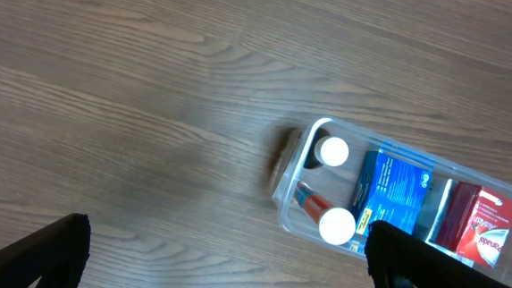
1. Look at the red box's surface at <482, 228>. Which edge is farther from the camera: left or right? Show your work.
Normal (right, down, forward): (0.31, 0.15, -0.94)
Result: right
